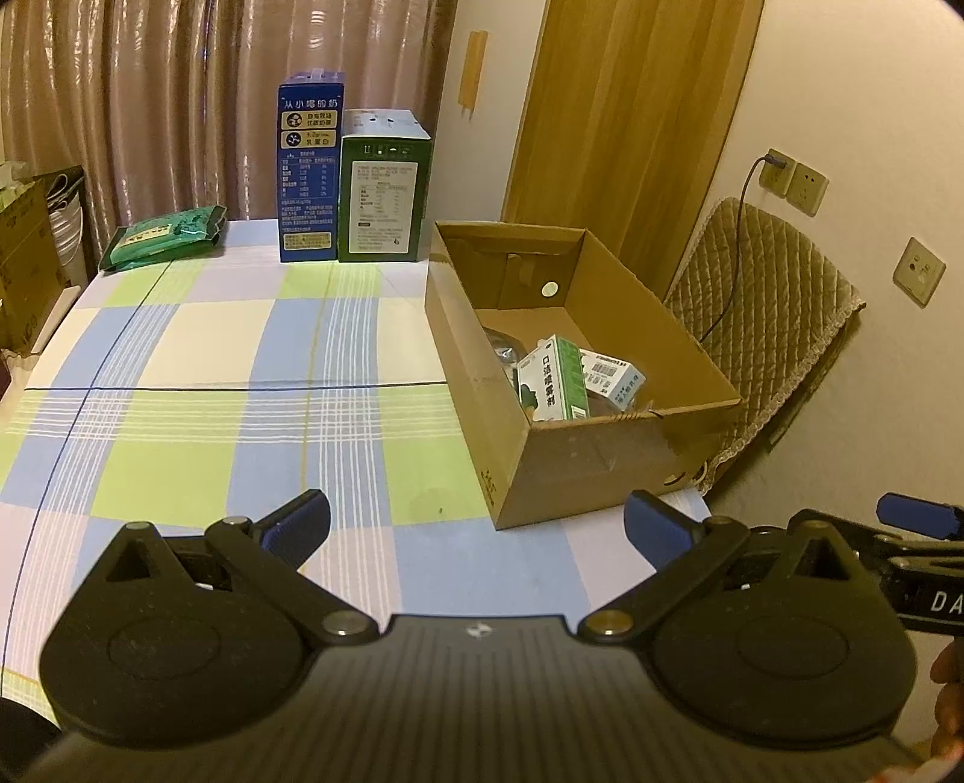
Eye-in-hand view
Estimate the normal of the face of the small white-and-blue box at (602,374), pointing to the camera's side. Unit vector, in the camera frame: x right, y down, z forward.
(-0.75, -0.52, -0.42)
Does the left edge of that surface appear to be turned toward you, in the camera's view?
no
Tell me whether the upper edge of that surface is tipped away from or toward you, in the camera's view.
away
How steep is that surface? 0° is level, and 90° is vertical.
58°
